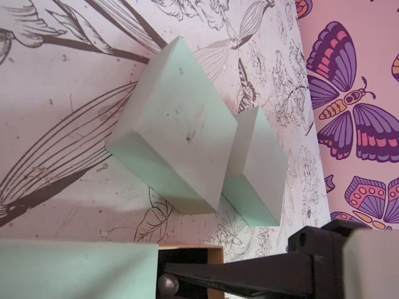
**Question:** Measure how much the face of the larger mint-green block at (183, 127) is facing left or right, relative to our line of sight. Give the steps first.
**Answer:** Normal (right, down, forward): [0.78, -0.23, -0.58]
Result: right by 50 degrees

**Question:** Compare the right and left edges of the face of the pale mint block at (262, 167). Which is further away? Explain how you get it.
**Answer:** Normal (right, down, forward): [0.78, -0.22, -0.58]
Result: the right edge

